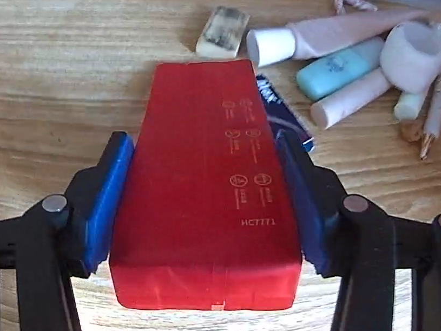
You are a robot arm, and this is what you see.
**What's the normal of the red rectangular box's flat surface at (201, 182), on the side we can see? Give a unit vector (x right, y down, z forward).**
[0.01, -0.74, -0.67]

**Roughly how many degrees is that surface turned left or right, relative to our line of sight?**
2° left

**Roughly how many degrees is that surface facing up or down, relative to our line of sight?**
45° up

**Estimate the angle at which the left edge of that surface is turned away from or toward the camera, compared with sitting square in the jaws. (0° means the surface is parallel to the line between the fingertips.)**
2° away from the camera

